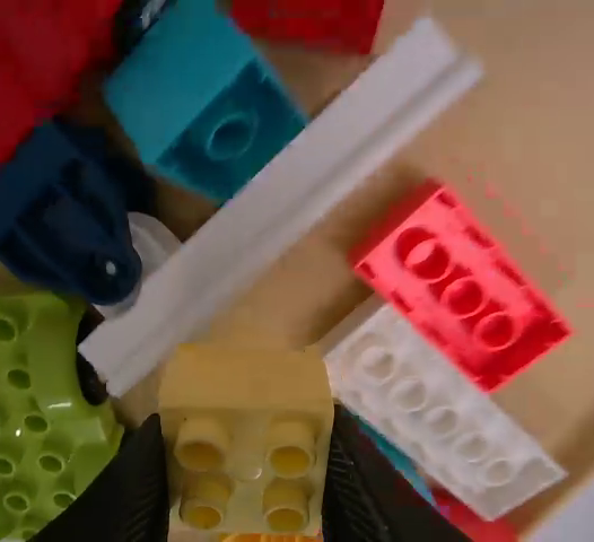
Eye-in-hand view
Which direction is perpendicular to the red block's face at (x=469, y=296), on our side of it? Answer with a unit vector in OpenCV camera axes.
(0.12, 0.33, -0.94)
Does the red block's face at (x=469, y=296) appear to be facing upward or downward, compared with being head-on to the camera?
Down.
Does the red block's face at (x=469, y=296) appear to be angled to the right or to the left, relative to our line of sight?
Right.
